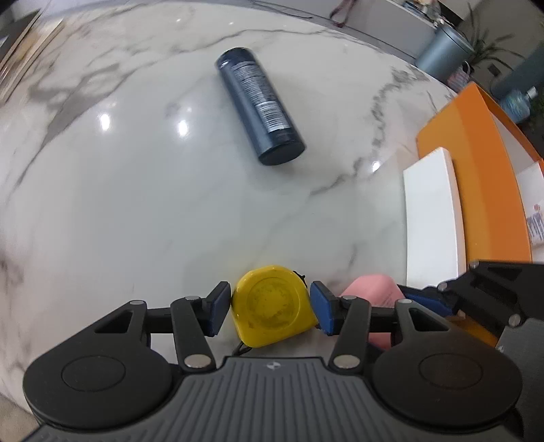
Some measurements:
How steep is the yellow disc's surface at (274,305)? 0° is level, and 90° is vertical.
15 deg
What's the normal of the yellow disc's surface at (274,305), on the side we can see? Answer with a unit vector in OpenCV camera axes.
x=0.00, y=-0.20, z=-0.98
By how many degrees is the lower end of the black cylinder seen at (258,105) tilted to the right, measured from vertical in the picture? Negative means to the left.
28
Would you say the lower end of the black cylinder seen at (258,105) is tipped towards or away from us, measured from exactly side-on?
towards
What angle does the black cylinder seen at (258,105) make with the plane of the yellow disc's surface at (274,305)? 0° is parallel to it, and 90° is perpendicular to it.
3 deg
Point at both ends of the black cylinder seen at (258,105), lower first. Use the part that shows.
(287,162) and (228,50)
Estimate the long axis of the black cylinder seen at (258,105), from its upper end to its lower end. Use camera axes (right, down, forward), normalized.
x=0.37, y=0.90, z=-0.24
